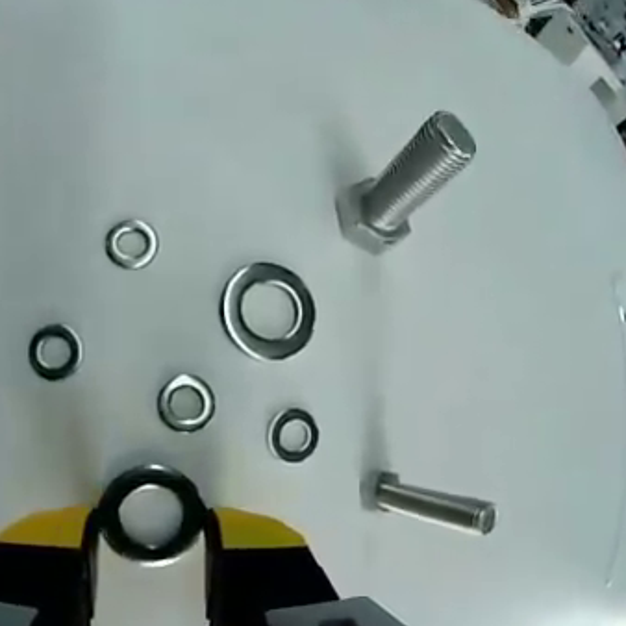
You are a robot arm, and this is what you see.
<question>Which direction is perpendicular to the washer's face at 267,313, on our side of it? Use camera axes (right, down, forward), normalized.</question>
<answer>x=0.41, y=-0.26, z=-0.88</answer>
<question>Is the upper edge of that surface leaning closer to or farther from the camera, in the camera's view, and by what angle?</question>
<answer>farther from the camera by 15 degrees</answer>
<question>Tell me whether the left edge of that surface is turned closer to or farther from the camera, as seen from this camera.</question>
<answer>closer to the camera</answer>
